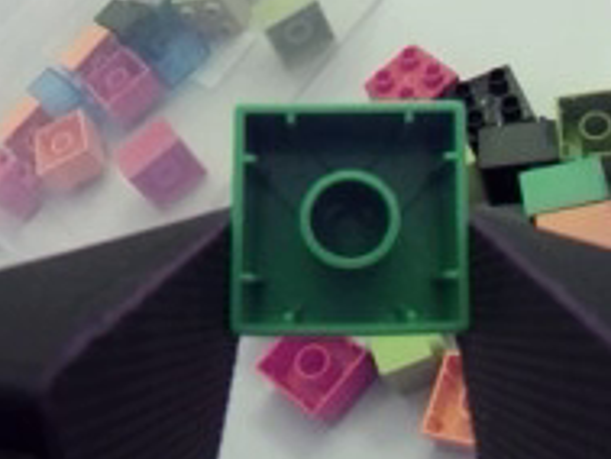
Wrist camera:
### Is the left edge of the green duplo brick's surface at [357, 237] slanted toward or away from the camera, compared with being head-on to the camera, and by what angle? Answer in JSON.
{"direction": "toward", "degrees": 4}

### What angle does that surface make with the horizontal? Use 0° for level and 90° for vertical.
34 deg

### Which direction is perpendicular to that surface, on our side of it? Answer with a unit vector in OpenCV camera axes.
[0.00, 0.00, -1.00]

